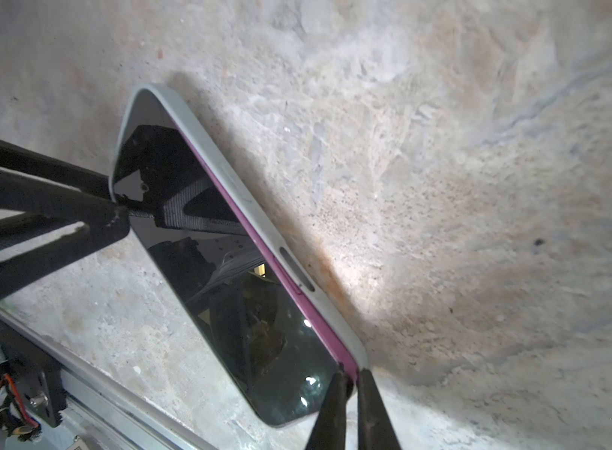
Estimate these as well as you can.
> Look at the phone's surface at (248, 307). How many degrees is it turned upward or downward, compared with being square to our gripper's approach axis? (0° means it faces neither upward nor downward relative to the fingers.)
Upward by 13 deg
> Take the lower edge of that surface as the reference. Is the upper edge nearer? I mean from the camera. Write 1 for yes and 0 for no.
1
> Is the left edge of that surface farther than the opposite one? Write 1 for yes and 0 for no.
1
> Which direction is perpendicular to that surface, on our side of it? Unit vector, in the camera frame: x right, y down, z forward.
x=-0.55, y=0.16, z=-0.82
